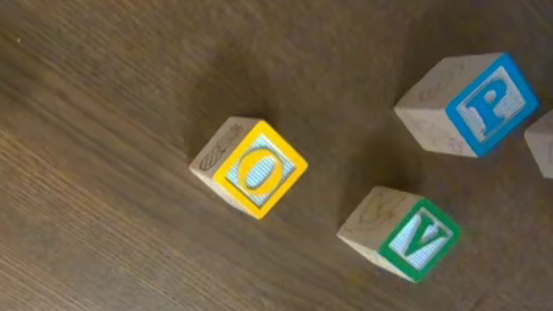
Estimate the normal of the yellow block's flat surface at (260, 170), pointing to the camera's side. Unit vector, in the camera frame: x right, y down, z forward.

[0.45, 0.12, -0.88]

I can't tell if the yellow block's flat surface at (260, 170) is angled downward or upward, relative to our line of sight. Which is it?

down

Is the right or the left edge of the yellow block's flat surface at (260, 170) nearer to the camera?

left

